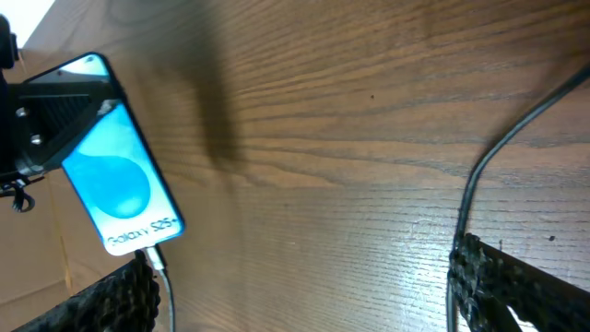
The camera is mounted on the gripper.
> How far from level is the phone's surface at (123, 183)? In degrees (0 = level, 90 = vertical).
35 deg
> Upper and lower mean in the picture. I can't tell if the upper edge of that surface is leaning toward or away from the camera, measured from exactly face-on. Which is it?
toward
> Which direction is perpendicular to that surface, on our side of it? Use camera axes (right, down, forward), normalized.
(-0.04, 0.23, -0.97)
